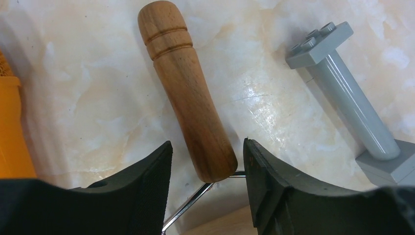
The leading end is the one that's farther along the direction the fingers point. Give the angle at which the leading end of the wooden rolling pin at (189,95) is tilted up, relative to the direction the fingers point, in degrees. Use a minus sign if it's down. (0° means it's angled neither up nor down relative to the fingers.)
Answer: 46
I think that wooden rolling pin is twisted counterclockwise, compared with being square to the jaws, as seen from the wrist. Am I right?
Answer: Yes
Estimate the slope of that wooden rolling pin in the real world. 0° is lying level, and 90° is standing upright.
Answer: 3 degrees
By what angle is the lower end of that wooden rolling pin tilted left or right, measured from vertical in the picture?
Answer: Right by 21 degrees
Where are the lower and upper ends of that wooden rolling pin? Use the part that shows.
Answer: (221,180) and (154,2)
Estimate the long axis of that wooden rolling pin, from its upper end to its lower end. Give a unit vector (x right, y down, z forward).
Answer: [0.35, 0.93, 0.09]
